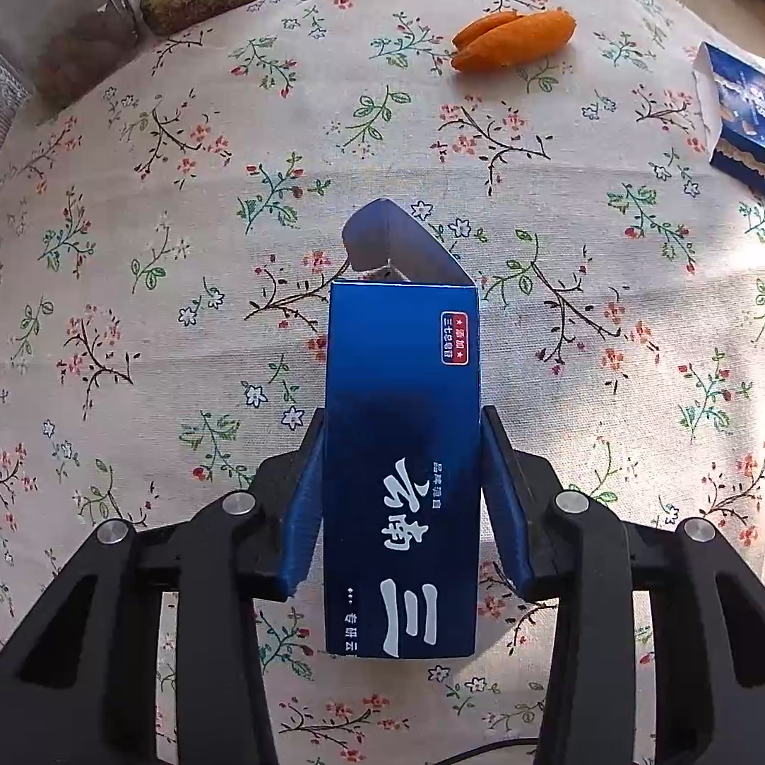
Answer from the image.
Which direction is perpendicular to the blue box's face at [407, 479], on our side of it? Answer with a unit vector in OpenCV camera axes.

[-0.02, -0.12, -0.99]

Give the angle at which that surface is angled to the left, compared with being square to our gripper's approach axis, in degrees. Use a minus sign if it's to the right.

-1

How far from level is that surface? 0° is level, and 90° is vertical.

4°

